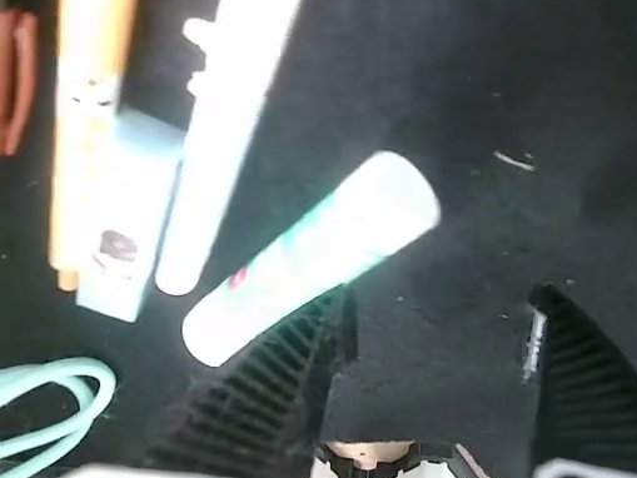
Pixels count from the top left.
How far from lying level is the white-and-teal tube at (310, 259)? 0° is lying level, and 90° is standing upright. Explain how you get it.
Ends: left (186, 347); right (424, 178)
Axis, right to left (right, down, forward): x=-0.59, y=0.44, z=0.68
Up: x=-0.16, y=0.69, z=-0.71
Result: 5°
